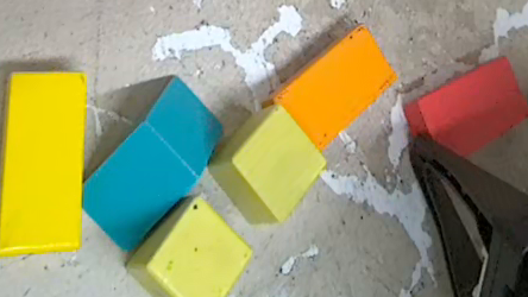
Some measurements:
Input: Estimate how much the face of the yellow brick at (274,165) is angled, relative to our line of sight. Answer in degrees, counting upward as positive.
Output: 5
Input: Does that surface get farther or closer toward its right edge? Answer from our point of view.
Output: Farther
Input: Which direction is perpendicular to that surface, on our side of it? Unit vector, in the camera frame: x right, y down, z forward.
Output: x=0.38, y=-0.09, z=-0.92
